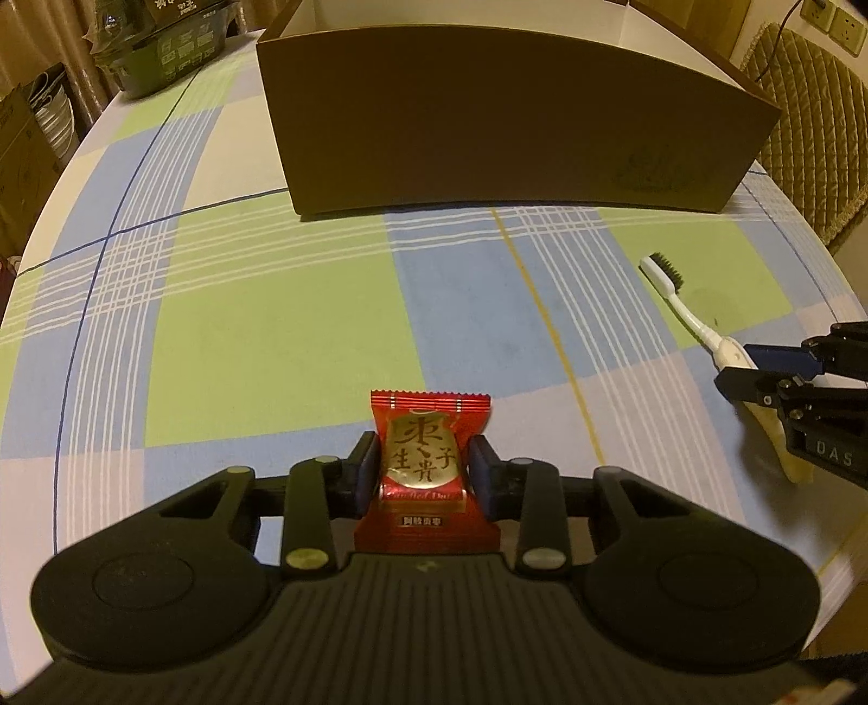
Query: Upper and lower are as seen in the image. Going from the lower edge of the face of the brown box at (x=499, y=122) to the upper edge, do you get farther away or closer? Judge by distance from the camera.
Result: closer
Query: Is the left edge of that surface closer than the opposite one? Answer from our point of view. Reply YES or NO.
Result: YES
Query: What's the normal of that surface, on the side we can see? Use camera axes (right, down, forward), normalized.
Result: [0.13, 0.88, -0.45]
